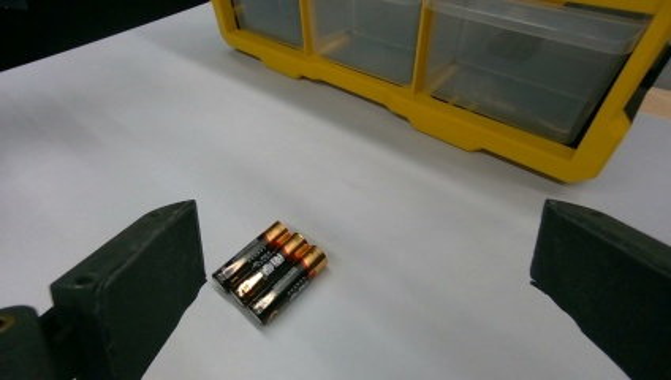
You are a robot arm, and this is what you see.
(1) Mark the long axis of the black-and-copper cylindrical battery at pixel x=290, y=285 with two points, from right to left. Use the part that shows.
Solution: x=323, y=254 and x=255, y=318
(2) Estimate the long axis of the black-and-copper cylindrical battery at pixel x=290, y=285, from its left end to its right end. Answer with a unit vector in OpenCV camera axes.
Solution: x=0.67, y=-0.56, z=0.49
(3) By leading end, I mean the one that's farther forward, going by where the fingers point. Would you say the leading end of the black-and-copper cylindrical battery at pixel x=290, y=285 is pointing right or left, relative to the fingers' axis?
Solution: right
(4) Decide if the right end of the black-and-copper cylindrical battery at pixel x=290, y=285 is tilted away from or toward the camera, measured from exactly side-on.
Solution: away from the camera
